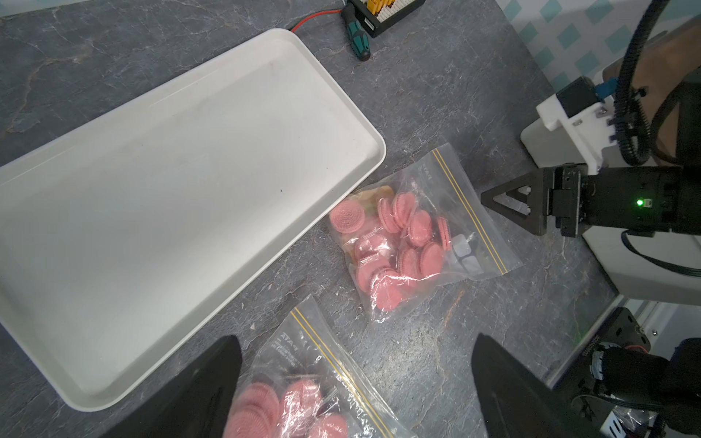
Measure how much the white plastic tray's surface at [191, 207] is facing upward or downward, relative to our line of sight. 15° up.
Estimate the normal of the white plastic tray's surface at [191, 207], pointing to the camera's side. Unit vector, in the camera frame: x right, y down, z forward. (0.24, -0.21, -0.95)
